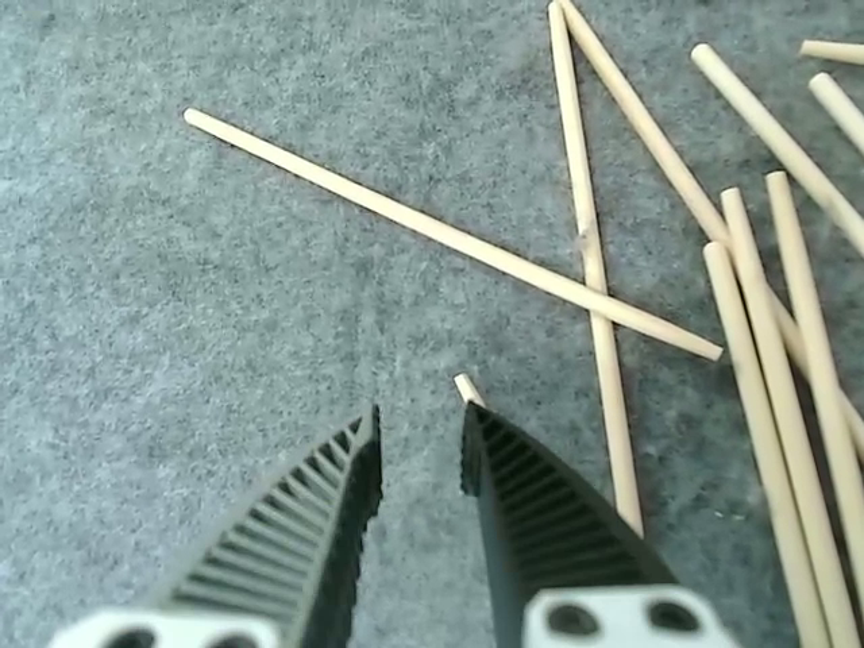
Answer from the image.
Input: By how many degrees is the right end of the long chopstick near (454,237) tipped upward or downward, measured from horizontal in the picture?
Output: 25 degrees downward.
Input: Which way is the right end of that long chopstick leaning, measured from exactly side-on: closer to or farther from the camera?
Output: Closer to the camera.
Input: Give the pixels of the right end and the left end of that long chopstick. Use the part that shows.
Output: (719,358) and (184,114)
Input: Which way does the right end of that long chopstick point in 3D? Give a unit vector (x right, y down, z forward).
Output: x=0.84, y=0.44, z=-0.33
